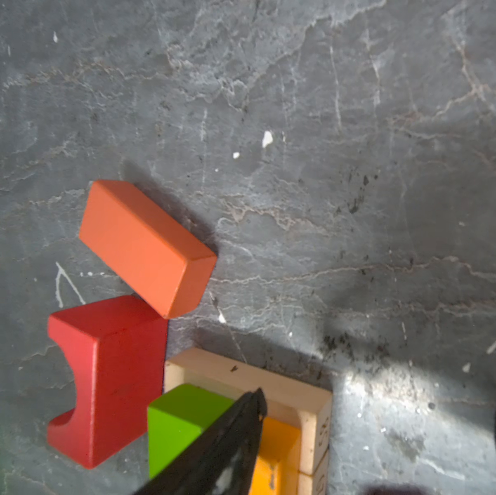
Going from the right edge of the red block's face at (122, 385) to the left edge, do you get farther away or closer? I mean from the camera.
Closer
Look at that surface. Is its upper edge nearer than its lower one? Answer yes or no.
Yes
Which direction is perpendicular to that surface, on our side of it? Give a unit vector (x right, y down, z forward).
(0.72, 0.27, -0.64)
